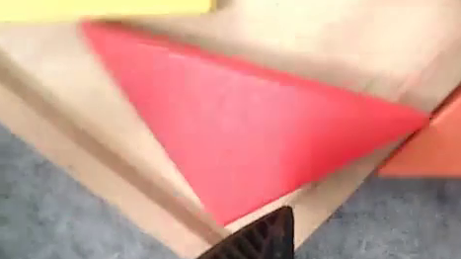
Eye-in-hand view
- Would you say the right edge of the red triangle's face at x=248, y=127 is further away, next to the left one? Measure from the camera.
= No.
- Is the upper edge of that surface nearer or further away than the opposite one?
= Nearer.
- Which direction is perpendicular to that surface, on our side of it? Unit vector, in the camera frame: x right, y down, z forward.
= (-0.25, 0.31, -0.92)
